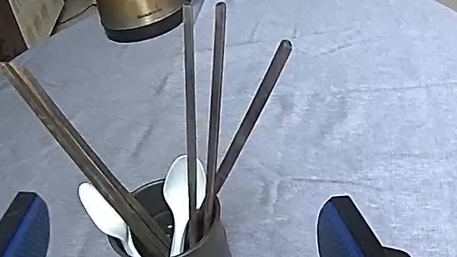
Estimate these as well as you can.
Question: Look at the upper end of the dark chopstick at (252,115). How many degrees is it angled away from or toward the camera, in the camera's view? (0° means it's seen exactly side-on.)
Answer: toward the camera by 28°

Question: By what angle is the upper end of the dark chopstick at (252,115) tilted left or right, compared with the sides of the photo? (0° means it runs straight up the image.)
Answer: right by 27°

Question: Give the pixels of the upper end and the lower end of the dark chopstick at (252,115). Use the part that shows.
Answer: (289,40) and (213,189)

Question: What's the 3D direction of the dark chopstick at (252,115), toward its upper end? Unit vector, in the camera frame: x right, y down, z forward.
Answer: x=0.38, y=-0.78, z=-0.50

